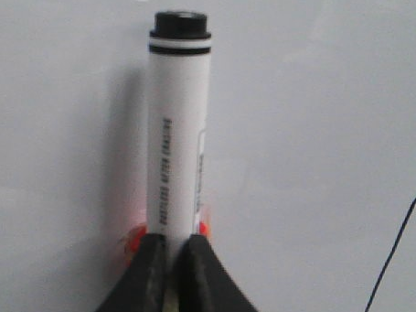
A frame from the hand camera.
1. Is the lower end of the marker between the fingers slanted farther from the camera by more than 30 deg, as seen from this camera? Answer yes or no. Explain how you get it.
Ends: lower 169,261; upper 183,11
Axis, upper to lower (right, down, forward): x=-0.08, y=0.95, z=0.30
Result: No
